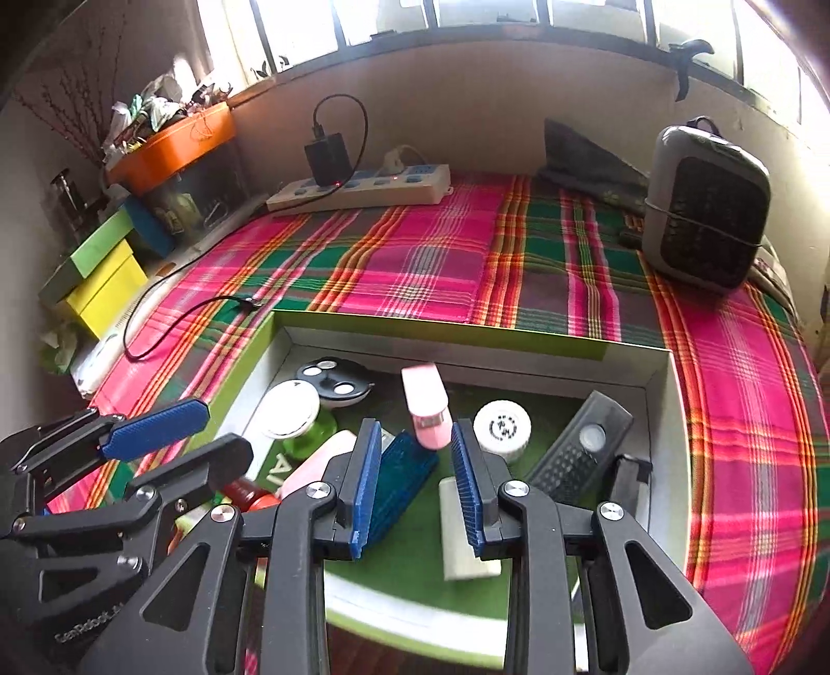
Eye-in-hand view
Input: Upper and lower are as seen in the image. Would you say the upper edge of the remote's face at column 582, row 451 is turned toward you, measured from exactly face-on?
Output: no
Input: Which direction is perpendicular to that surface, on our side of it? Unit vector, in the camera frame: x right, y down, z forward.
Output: [-0.16, -0.64, -0.75]
